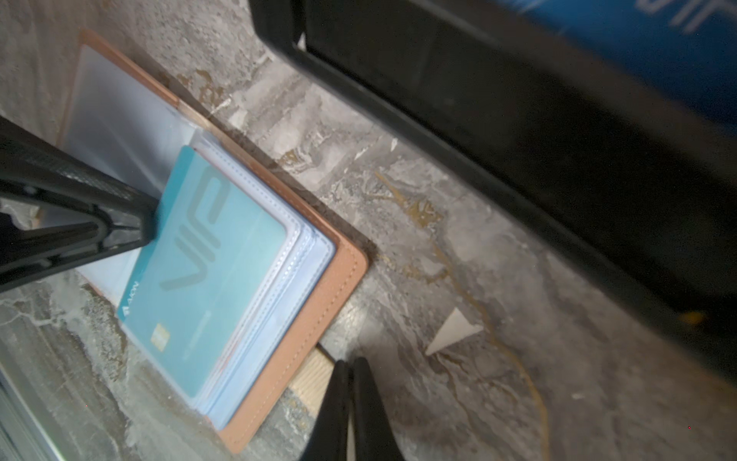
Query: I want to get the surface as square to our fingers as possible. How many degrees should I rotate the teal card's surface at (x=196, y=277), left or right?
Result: turn it right by 18°
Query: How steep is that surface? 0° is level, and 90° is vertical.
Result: 1°
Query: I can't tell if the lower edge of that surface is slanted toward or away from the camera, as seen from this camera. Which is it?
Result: away from the camera
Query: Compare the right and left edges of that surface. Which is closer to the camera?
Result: the right edge
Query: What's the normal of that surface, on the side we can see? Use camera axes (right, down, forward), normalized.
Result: x=-0.22, y=0.09, z=-0.97
